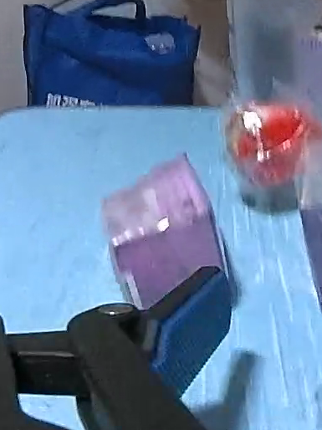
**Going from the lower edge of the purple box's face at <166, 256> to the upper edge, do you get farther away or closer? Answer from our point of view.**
closer

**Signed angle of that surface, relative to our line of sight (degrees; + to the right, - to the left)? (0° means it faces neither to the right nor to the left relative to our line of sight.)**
0

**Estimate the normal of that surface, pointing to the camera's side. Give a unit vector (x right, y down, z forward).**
[-0.02, 0.25, -0.97]

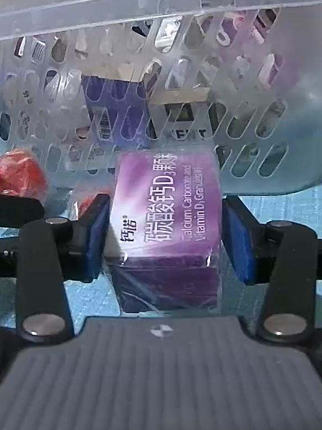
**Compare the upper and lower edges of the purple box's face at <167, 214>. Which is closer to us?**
the lower edge

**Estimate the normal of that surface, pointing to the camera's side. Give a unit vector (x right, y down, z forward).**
[-0.05, -0.66, -0.75]

